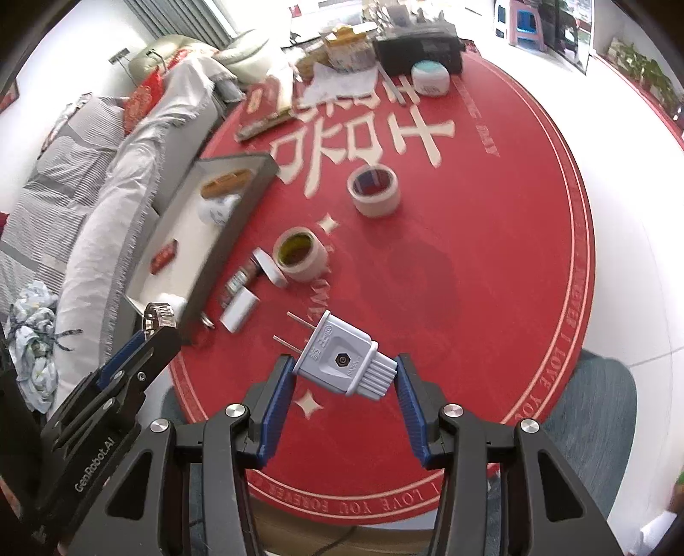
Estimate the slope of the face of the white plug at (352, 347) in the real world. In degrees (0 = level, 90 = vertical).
23 deg
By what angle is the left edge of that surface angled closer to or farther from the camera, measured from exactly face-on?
Closer by 5 deg
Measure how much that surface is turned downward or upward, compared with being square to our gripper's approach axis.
Up by 24 deg
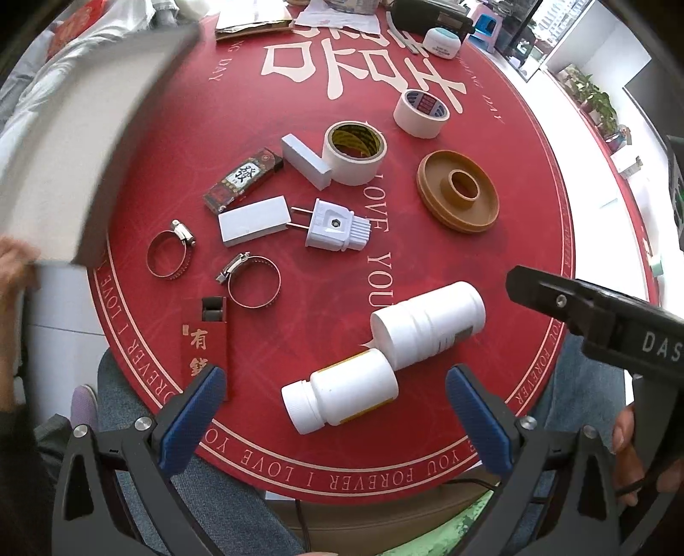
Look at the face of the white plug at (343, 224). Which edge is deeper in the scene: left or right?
Right
